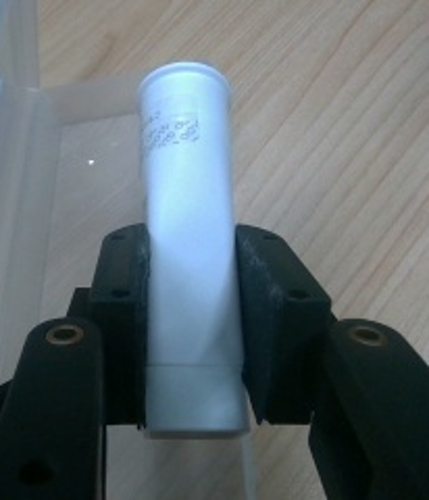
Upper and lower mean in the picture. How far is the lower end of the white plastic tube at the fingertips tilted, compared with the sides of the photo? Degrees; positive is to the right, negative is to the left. 2
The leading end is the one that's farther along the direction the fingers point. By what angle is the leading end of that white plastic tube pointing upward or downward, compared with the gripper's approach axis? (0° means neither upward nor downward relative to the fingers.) Up by 53°.
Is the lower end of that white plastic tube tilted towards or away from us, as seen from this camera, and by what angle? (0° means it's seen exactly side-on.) Towards by 23°.
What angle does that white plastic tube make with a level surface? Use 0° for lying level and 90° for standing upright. 9°.
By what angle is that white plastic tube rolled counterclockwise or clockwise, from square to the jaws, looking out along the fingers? 0°.
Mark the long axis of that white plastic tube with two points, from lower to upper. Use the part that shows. (196, 436) and (184, 62)
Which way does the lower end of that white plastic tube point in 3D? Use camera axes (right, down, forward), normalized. x=0.05, y=0.94, z=-0.33
